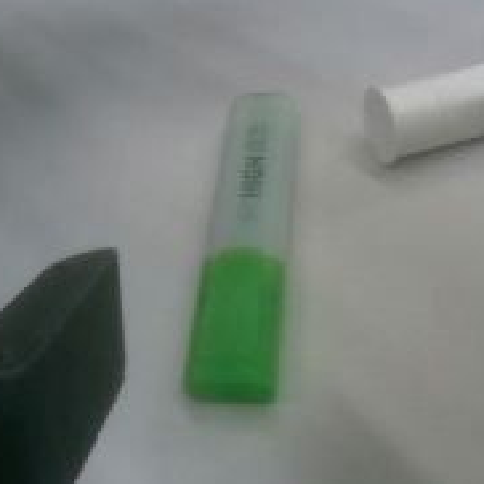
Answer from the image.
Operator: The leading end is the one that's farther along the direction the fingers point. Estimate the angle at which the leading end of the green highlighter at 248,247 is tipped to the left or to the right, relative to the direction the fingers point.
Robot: 4 degrees right.
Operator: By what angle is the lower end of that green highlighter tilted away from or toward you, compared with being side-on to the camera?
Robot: 42 degrees toward.
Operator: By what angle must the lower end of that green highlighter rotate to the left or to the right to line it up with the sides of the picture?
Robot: Turn it 6 degrees right.
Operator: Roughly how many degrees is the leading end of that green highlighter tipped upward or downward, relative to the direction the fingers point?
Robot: 33 degrees up.
